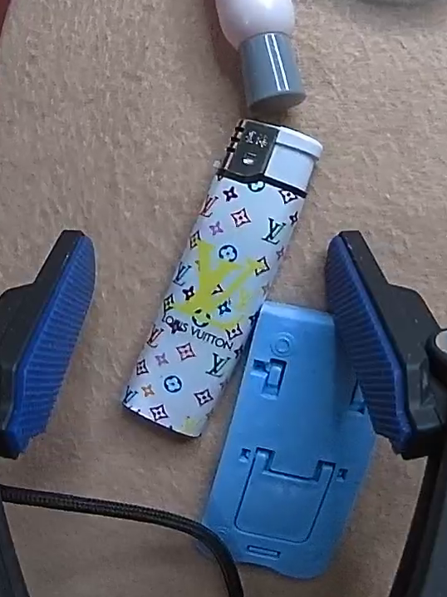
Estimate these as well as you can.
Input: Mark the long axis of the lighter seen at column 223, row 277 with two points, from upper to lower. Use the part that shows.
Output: column 283, row 126 and column 158, row 424
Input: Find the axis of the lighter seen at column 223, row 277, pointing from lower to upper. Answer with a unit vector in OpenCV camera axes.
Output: [0.38, -0.92, -0.11]
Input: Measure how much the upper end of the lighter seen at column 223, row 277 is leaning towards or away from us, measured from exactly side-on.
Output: 5 degrees towards
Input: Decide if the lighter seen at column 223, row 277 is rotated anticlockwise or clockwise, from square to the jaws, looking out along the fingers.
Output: clockwise
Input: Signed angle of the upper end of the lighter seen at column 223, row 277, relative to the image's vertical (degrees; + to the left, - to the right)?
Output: -23
